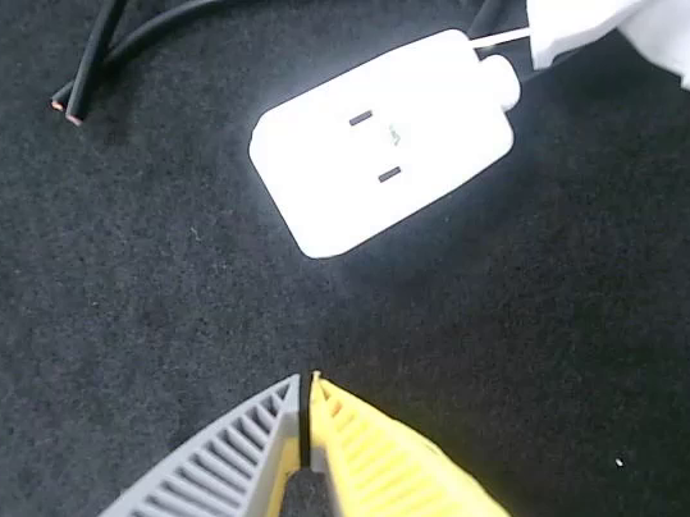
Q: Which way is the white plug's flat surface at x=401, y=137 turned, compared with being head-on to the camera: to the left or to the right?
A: To the right.
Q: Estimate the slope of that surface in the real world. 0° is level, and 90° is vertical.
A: 9 deg.
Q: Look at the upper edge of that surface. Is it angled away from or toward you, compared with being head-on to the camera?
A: Away from me.
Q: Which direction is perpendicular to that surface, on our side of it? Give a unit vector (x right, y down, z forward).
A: (0.07, -0.11, -0.99)
